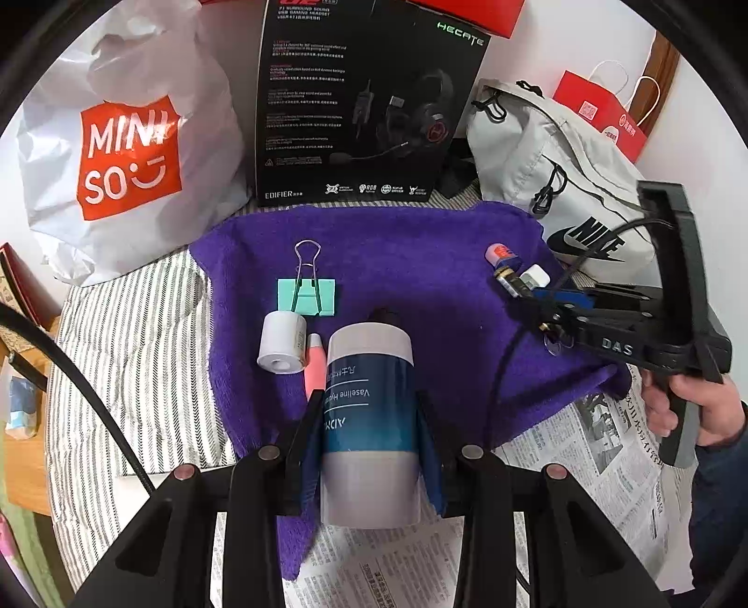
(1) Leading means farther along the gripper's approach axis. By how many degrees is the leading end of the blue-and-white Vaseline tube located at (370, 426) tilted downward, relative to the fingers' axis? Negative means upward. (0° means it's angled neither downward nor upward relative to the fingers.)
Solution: -50
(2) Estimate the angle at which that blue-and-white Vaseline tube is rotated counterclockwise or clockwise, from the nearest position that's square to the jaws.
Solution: 1° CCW
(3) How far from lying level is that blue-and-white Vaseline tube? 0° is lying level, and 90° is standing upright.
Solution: 7°
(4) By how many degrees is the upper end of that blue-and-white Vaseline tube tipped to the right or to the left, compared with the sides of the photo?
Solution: 1° left
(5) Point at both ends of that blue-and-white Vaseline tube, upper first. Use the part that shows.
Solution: (368, 322) and (371, 529)
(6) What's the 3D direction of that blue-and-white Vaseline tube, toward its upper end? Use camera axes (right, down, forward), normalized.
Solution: [-0.02, -0.87, 0.48]
